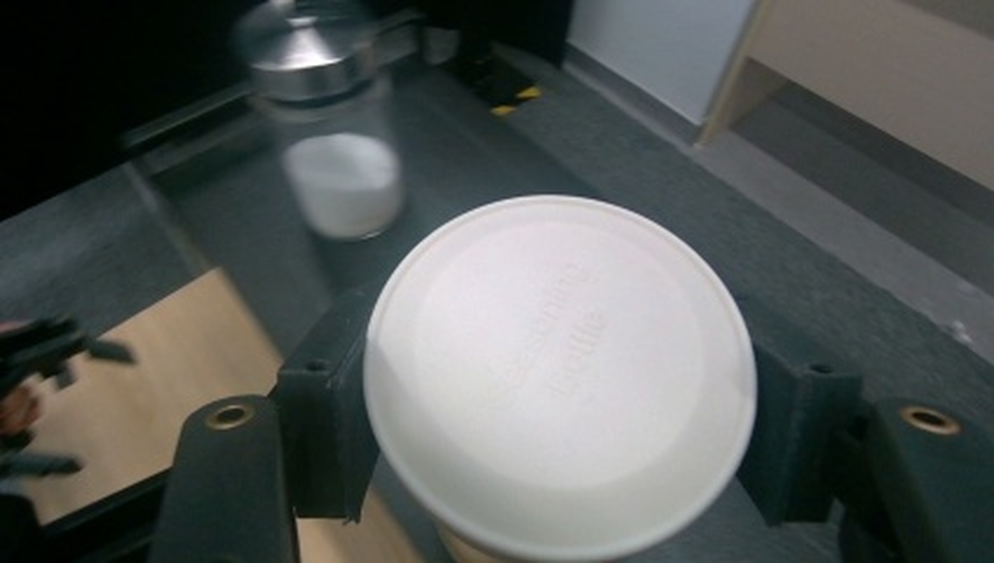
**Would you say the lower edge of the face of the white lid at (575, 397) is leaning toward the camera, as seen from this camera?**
Yes.

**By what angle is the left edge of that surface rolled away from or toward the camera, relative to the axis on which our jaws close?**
3° away.

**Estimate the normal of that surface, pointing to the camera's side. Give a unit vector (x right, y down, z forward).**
[-0.04, -0.56, -0.83]

